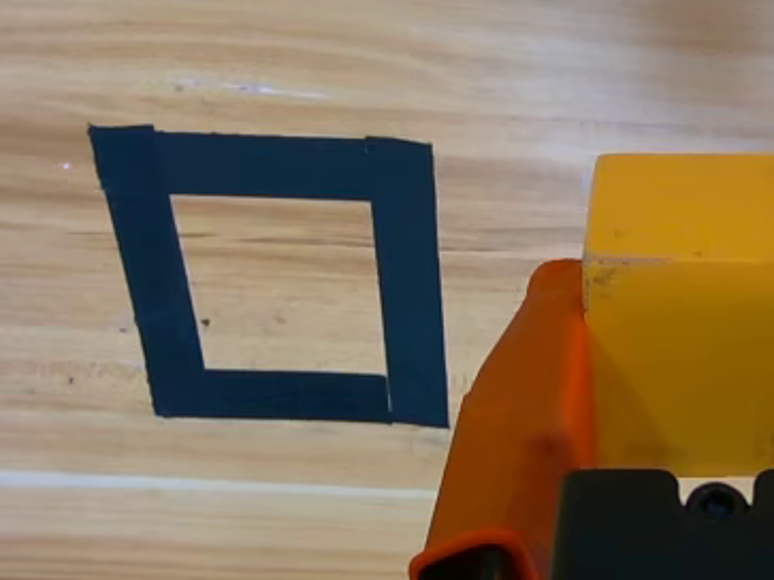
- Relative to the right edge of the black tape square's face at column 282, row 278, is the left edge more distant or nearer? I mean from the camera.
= More distant
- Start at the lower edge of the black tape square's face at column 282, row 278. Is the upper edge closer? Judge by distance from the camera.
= Yes
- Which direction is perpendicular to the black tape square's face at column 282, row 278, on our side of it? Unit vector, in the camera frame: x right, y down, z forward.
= x=-0.30, y=0.44, z=-0.84
